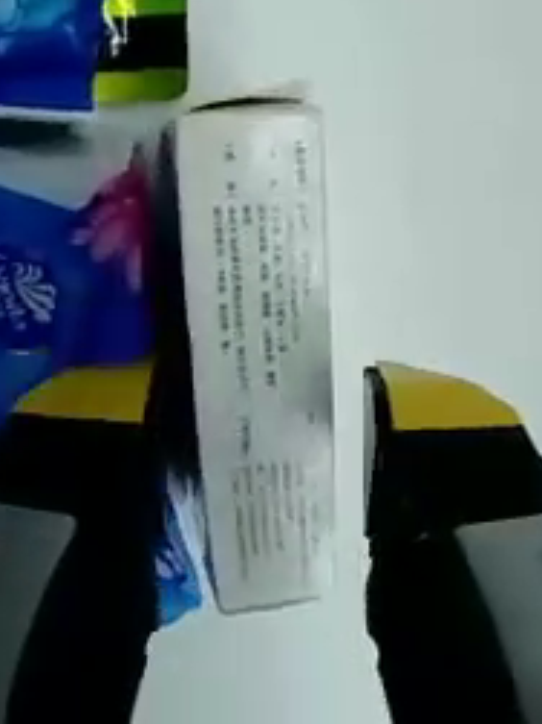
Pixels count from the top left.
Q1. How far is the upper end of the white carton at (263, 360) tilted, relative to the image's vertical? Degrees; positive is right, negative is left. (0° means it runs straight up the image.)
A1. -4

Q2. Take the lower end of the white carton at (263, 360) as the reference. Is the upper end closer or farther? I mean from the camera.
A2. closer

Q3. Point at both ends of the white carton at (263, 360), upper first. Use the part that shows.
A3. (246, 103) and (283, 610)

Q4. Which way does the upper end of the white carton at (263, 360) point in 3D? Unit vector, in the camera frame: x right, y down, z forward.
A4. [-0.06, -0.92, -0.39]

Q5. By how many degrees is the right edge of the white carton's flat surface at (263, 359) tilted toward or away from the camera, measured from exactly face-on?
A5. 14° away

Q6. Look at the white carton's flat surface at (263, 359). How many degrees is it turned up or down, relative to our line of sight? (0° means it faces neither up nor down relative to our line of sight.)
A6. 22° down

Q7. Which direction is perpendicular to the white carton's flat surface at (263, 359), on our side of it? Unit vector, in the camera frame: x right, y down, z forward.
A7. [0.23, 0.37, -0.90]

